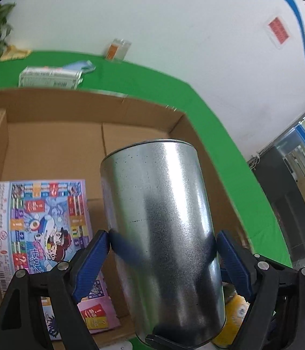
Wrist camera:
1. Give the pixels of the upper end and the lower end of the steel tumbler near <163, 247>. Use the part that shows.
<144, 141> and <184, 349>
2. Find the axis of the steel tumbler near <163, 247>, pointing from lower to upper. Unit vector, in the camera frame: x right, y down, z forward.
x=-0.16, y=-0.94, z=0.30
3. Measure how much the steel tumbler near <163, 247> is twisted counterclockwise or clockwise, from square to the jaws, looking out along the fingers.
12 degrees counterclockwise
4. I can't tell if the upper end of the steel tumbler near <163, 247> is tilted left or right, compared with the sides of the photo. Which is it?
left
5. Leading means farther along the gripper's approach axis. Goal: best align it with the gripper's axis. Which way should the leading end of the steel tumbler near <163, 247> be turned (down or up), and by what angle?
turn it 61 degrees down
